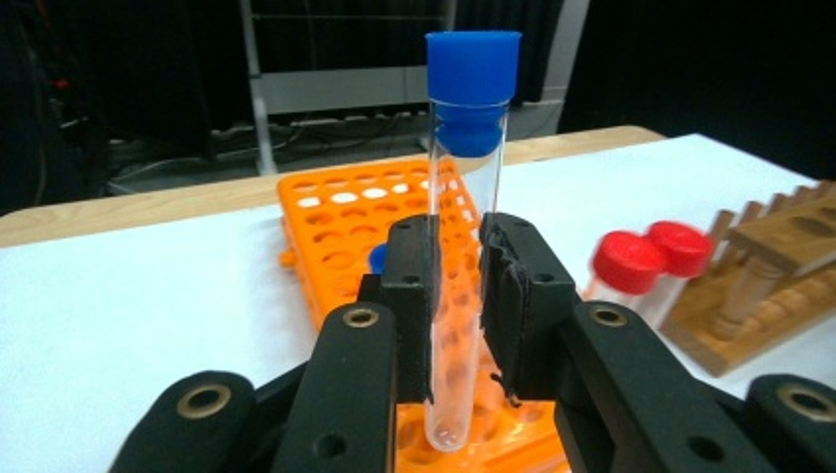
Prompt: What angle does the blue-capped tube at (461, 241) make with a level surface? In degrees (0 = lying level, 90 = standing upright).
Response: 83°

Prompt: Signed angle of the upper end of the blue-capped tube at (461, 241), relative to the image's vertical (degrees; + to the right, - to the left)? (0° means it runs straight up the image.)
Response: 4

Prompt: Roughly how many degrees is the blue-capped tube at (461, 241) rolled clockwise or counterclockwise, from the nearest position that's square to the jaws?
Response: 1° CW

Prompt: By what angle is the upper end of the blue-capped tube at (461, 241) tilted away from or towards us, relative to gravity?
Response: 5° away

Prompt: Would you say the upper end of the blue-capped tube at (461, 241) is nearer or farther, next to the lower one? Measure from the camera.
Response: nearer

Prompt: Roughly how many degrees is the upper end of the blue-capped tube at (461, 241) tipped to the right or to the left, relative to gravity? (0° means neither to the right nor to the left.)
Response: 4° left

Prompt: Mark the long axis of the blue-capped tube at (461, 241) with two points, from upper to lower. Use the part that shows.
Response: (476, 31) and (446, 451)

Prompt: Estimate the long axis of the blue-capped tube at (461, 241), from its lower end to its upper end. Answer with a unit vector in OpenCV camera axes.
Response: [0.01, -0.88, -0.47]

